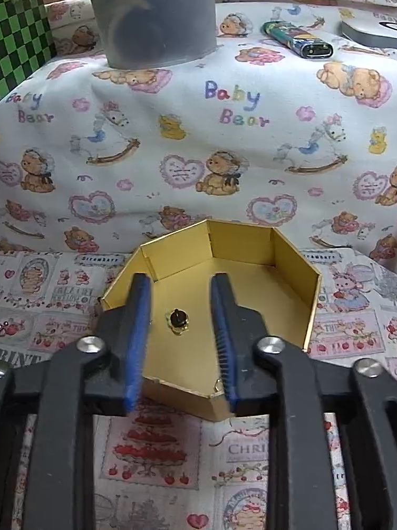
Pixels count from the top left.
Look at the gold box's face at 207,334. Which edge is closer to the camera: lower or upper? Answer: the lower edge
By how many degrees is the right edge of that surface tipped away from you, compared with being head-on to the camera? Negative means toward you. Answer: -9
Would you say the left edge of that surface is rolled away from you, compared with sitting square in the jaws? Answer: yes
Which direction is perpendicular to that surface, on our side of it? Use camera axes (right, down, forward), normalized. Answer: (-0.16, -0.65, -0.74)
